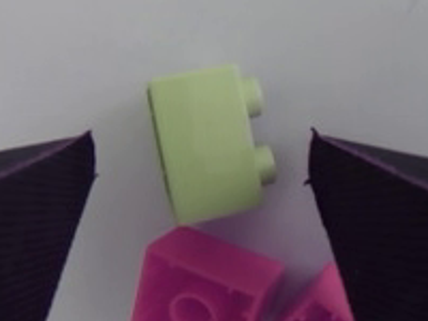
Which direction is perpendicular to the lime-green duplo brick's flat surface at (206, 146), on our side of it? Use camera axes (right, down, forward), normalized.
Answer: x=0.03, y=0.16, z=-0.99
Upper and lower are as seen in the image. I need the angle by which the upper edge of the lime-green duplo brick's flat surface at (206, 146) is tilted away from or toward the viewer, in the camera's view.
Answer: Toward by 7 degrees
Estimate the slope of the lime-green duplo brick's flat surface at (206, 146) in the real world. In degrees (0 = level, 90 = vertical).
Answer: 26 degrees
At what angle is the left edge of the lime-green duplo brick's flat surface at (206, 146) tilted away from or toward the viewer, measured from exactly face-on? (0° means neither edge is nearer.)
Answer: Toward by 1 degree
